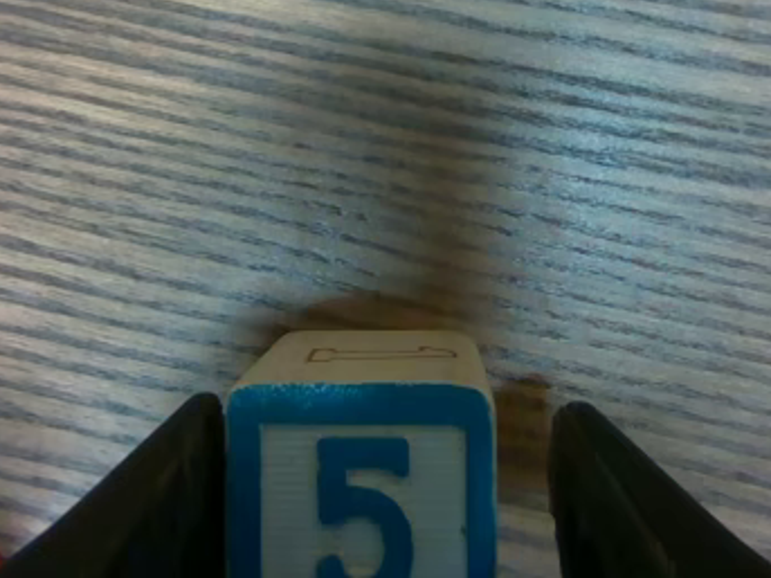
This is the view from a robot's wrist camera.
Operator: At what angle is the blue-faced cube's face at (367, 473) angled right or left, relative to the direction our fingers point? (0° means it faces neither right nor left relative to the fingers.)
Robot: 1 degree left
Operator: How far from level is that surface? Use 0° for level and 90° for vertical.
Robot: 2 degrees
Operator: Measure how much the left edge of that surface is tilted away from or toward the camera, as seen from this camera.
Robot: 4 degrees away from the camera
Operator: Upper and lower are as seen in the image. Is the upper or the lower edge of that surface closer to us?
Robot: the upper edge
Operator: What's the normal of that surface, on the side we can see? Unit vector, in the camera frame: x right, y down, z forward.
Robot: [-0.05, 0.09, -0.99]
